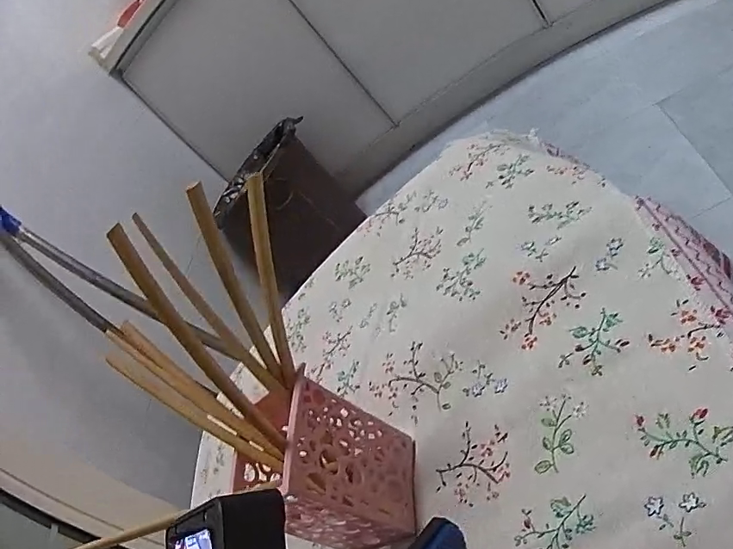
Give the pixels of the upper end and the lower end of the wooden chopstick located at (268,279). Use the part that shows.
(254,172) and (292,385)

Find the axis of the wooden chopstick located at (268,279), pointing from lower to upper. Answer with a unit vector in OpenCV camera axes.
(-0.15, -0.95, -0.29)

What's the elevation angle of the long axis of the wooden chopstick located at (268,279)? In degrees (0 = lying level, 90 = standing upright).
48°

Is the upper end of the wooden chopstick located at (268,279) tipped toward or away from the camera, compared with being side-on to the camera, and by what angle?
16° toward

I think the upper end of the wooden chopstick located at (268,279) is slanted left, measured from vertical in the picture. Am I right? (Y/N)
Y

